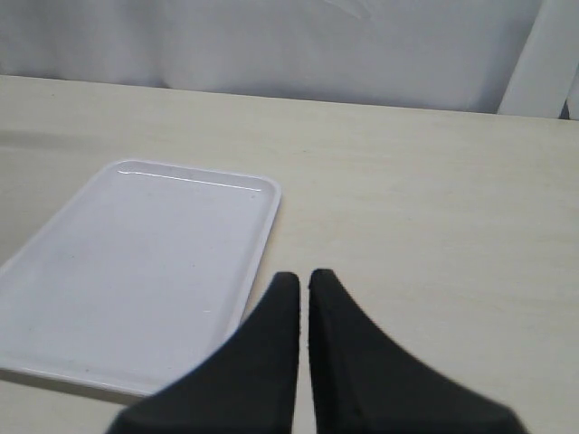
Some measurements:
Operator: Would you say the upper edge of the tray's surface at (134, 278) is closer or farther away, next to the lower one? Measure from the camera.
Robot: farther away
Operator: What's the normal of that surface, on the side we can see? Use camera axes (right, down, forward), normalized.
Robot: [0.03, -0.77, -0.64]
